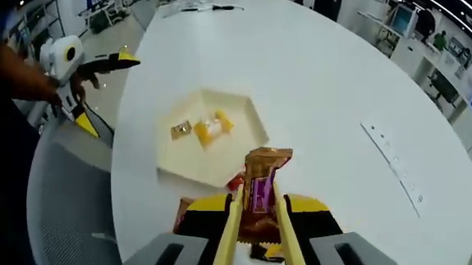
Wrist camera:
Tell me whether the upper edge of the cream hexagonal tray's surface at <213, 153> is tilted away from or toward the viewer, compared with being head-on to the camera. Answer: Away from the viewer
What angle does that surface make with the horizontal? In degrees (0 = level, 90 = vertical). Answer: 1°
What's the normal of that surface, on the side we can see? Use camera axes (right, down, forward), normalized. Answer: [-0.03, -0.57, -0.82]
